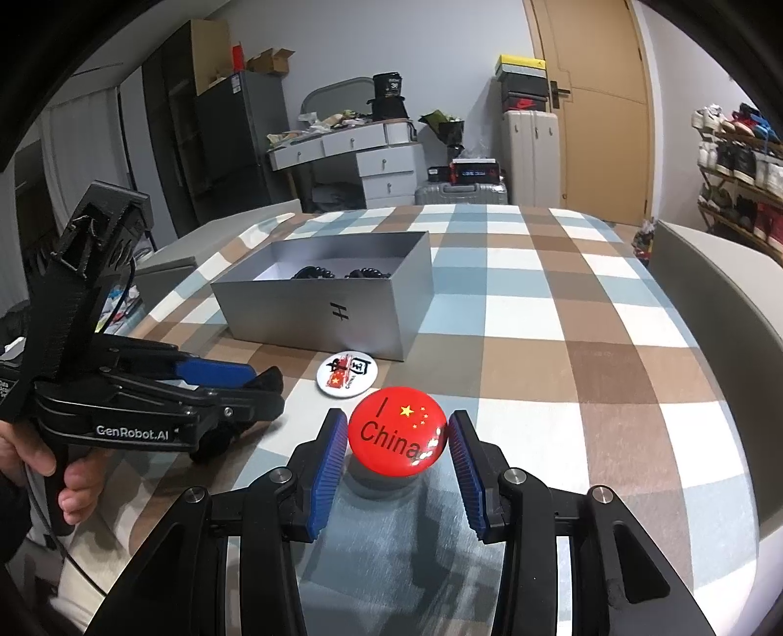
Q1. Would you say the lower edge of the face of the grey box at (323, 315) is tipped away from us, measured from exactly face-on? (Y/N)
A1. Y

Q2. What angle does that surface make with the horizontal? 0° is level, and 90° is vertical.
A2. 89 degrees.

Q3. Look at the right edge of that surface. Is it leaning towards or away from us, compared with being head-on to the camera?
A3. Towards.

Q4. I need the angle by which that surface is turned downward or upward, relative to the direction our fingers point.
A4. Down by 24 degrees.

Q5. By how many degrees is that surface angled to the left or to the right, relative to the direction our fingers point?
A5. Left by 20 degrees.

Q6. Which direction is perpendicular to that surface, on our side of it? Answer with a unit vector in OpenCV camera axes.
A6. (-0.33, 0.54, -0.77)

